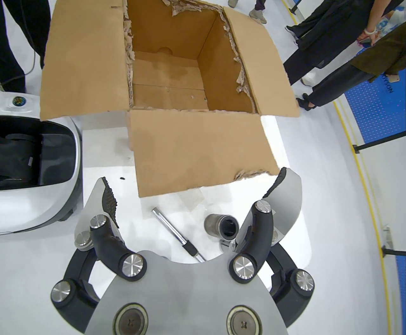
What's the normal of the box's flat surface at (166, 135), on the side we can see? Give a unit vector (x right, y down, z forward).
x=0.33, y=-0.24, z=-0.91
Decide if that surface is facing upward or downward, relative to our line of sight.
Up
